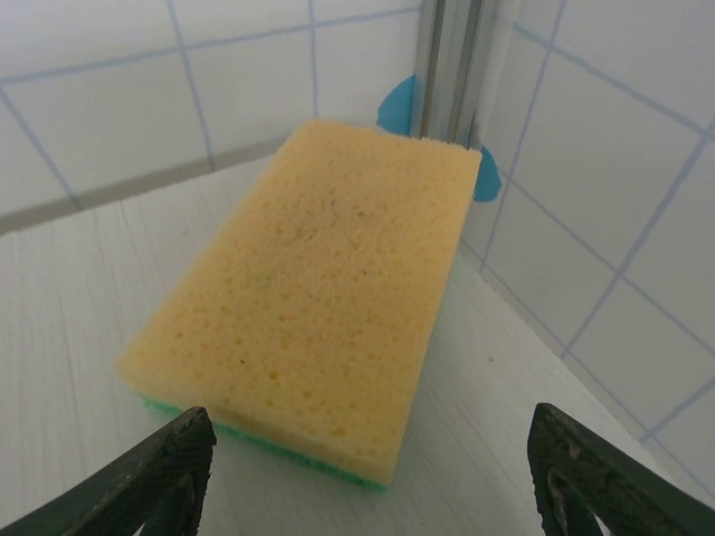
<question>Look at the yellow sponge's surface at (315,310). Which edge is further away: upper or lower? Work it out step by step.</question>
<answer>Normal (right, down, forward): (-0.01, -0.64, -0.77)
Result: Upper.</answer>
